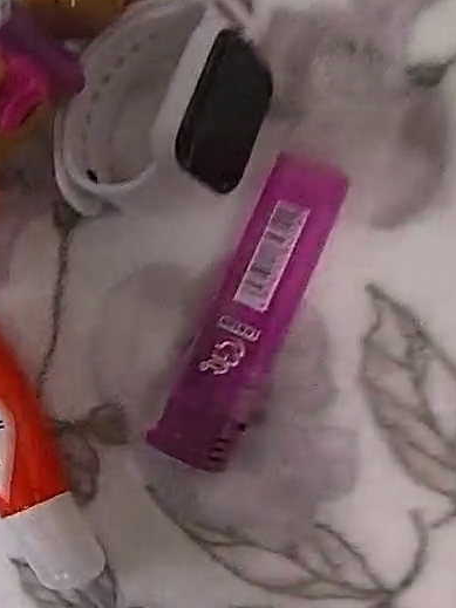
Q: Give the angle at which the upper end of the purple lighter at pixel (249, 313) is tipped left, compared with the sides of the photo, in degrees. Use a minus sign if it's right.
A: -23
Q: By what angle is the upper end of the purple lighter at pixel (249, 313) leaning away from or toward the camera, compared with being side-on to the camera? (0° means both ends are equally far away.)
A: 2° toward
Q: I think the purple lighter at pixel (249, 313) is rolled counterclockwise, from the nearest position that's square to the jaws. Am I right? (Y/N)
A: N
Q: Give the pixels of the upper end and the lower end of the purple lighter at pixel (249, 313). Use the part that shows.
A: (313, 160) and (182, 463)
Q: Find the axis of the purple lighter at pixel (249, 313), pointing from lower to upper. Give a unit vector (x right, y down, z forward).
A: x=0.39, y=-0.92, z=-0.03
